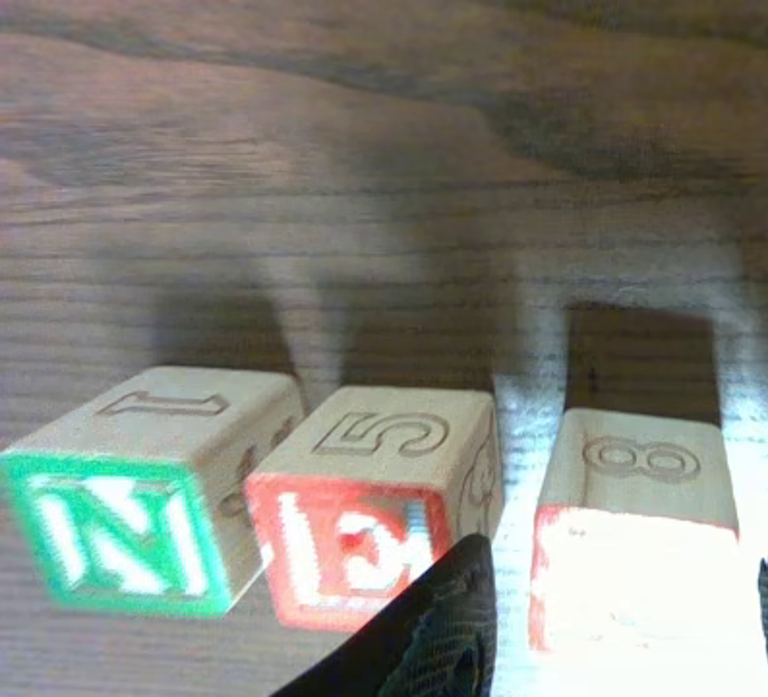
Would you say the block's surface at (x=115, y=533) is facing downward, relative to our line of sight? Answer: Yes
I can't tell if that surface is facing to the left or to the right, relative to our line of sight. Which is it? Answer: Left
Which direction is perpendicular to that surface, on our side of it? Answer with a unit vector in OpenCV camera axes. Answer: [-0.36, 0.37, -0.86]
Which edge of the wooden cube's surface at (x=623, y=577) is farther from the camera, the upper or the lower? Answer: Lower
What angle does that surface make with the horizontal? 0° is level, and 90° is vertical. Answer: 3 degrees
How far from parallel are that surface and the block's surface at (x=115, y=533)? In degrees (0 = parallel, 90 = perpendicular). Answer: 2 degrees
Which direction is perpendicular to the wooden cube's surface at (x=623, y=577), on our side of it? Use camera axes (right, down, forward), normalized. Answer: [-0.37, 0.33, -0.87]
